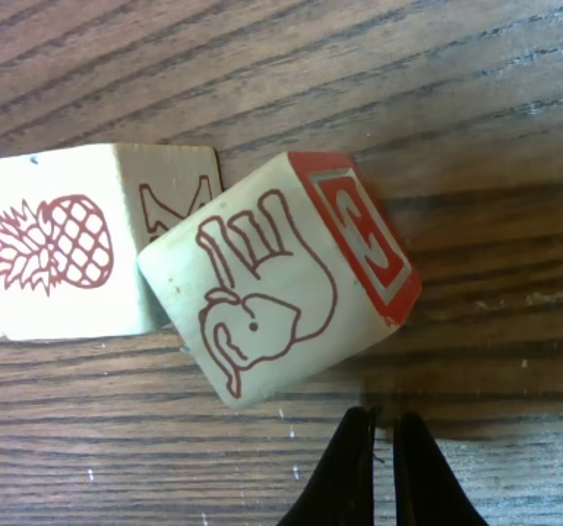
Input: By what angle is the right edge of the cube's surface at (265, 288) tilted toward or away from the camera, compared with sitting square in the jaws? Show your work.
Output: Normal (right, down, forward): x=-0.41, y=0.20, z=-0.89
Line between the fingertips: x=0.97, y=0.01, z=-0.24
Result: 11° toward
